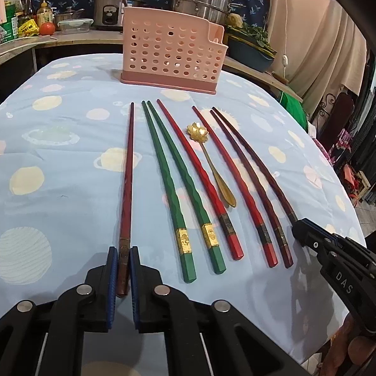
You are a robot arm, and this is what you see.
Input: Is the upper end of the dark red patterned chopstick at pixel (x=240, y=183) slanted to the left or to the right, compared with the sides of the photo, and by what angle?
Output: 27° to the left
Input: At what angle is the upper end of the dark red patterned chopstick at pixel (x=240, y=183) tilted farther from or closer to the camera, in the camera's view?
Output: 36° farther from the camera
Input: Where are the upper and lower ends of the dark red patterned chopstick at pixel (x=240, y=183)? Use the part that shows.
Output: (x=193, y=106) and (x=273, y=266)
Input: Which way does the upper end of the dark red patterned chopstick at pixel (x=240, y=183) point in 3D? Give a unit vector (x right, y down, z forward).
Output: (-0.28, -0.78, 0.56)
